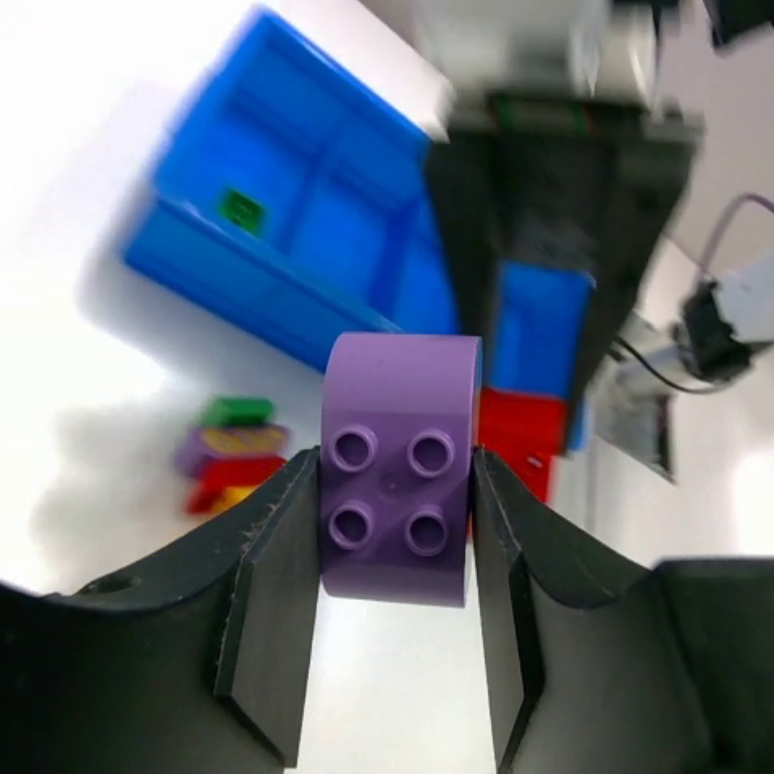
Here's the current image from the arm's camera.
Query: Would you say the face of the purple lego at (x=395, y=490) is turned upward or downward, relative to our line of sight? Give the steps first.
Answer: Normal (right, down, forward): [-0.14, 0.08, -0.99]
Result: downward
